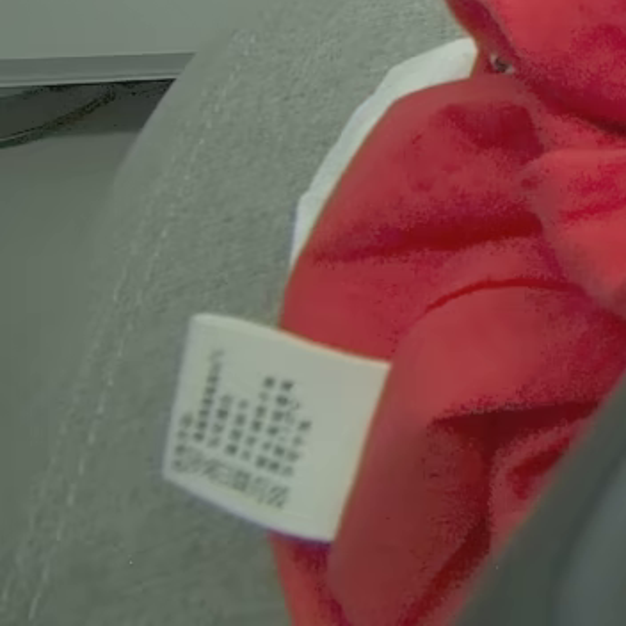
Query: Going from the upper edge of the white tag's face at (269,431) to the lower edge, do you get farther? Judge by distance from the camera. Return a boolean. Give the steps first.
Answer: Normal (right, down, forward): (-0.67, 0.08, -0.74)
Result: True
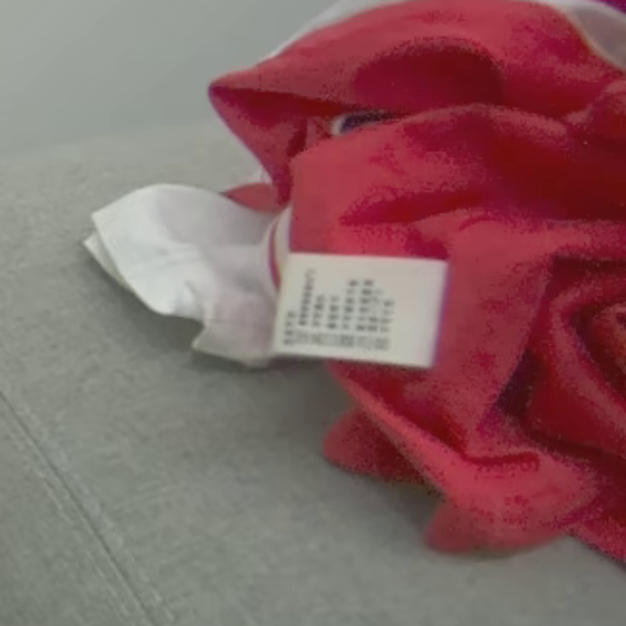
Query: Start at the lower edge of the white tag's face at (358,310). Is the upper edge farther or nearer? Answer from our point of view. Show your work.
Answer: Normal (right, down, forward): (-0.02, -0.17, -0.99)
Result: Farther.
